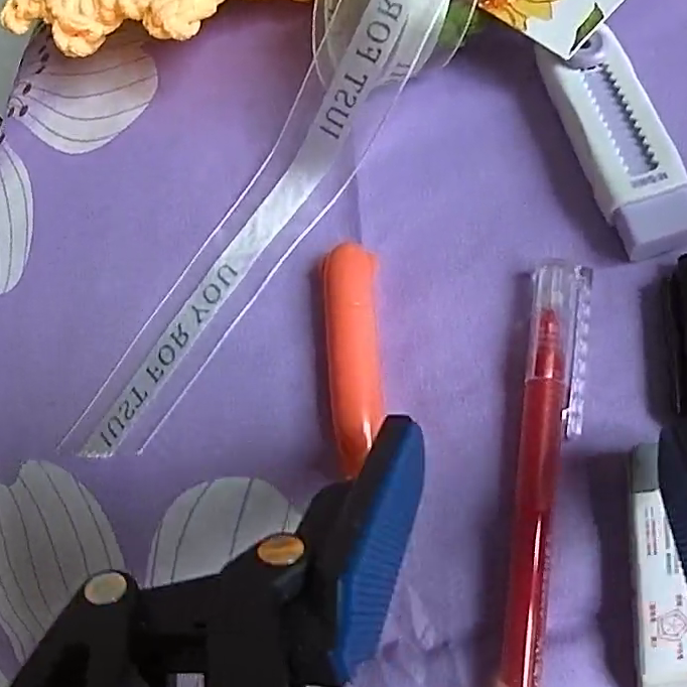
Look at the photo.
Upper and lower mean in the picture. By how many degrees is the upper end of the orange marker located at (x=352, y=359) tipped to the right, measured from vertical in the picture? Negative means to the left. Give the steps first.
Ends: upper (x=349, y=242); lower (x=360, y=476)
Result: -3

